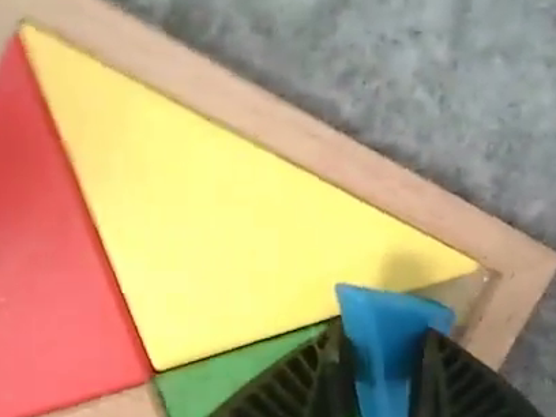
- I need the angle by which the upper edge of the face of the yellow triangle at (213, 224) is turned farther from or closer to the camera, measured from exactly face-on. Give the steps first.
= Normal (right, down, forward): x=-0.15, y=0.13, z=-0.98
Result: closer to the camera by 9°
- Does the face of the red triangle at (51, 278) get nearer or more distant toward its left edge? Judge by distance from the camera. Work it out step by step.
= Normal (right, down, forward): x=-0.13, y=0.09, z=-0.99
Result: more distant
